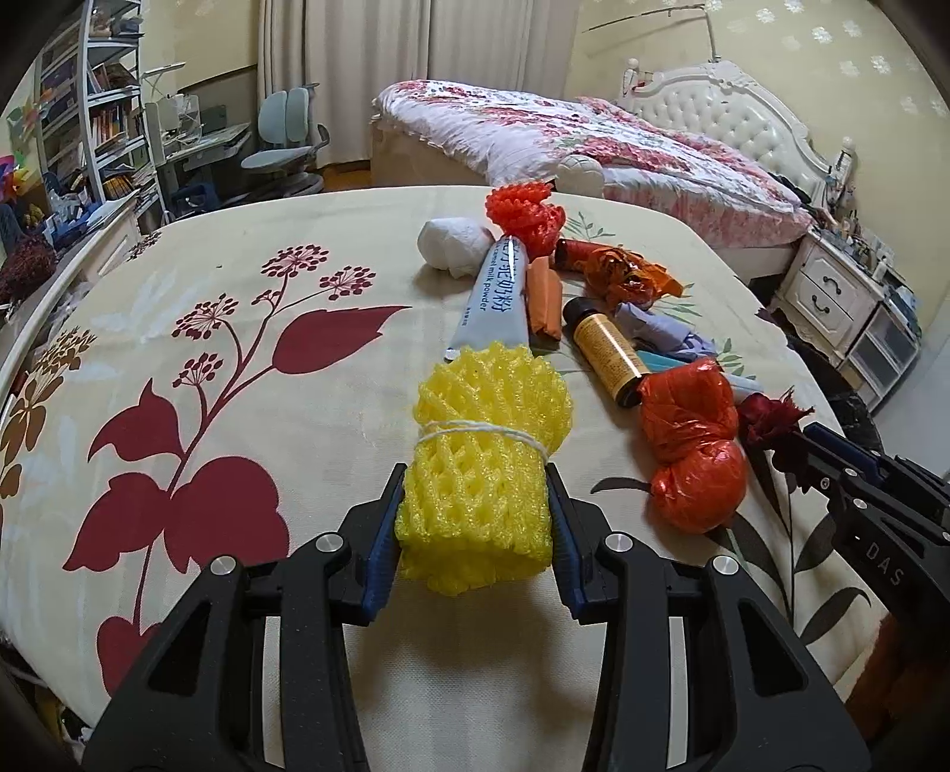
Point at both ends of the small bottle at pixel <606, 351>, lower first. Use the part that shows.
<640, 402> and <569, 300>
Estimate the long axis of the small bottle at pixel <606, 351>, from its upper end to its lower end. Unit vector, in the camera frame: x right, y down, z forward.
[0.27, 0.74, -0.61]
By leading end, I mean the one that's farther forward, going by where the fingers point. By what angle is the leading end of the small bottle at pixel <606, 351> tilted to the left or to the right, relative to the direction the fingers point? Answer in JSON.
{"direction": "left", "degrees": 19}
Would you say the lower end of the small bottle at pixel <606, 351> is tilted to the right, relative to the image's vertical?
yes
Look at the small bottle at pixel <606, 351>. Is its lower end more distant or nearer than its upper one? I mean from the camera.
nearer
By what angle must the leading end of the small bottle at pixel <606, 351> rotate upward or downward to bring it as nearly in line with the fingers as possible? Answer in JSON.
{"turn": "down", "degrees": 35}
